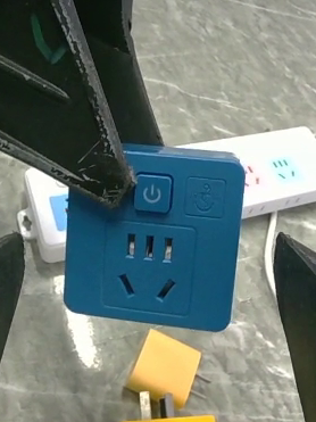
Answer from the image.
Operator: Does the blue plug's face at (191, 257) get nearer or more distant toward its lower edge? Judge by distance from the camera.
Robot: more distant
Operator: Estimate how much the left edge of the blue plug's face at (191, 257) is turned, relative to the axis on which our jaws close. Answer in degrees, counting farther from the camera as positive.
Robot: 5
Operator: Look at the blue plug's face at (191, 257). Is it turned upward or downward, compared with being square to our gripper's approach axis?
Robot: upward
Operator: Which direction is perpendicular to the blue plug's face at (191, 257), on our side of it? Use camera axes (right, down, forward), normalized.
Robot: [-0.11, 0.16, -0.98]
